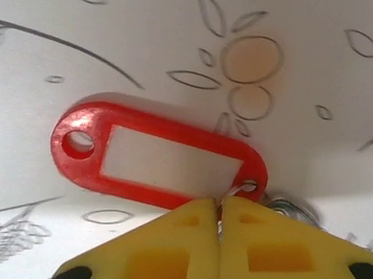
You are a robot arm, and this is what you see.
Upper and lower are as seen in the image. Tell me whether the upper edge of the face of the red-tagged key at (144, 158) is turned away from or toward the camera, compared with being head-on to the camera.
toward the camera
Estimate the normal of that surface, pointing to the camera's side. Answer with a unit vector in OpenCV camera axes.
x=0.03, y=0.53, z=-0.85
